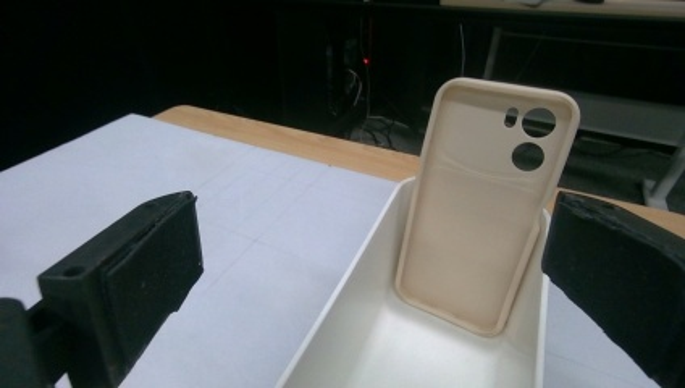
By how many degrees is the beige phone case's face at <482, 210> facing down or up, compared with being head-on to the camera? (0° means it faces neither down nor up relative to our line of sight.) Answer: down by 17 deg
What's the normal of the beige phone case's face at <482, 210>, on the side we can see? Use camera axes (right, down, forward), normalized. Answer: x=-0.47, y=0.25, z=-0.85
